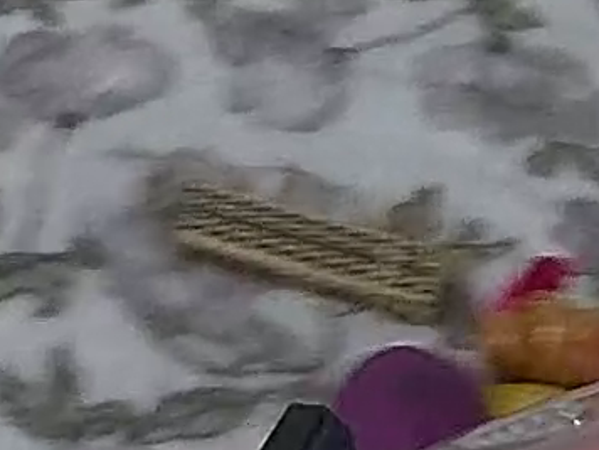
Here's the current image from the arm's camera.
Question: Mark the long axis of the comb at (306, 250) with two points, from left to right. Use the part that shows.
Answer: (164, 210) and (449, 288)

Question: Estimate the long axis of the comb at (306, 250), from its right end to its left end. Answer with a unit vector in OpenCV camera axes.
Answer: [-0.96, -0.25, 0.15]

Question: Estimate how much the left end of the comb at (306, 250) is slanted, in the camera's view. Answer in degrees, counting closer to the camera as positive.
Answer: -8

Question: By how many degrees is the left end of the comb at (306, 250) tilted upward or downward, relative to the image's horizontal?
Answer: 15 deg upward

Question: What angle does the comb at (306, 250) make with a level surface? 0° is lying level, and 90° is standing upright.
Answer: 0 deg

